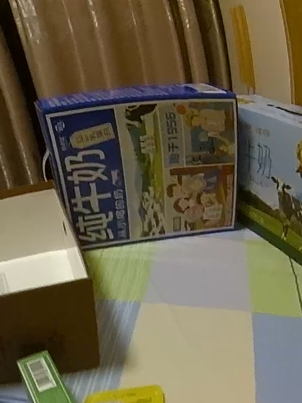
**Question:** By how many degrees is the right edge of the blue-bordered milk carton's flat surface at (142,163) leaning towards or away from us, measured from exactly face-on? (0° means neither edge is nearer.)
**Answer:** 18 degrees away from us

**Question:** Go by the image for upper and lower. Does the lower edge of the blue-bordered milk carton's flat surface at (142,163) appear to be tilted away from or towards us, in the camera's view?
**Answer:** away from us

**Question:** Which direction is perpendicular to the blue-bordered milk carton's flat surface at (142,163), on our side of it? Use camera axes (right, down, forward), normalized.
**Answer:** x=0.30, y=0.41, z=-0.86

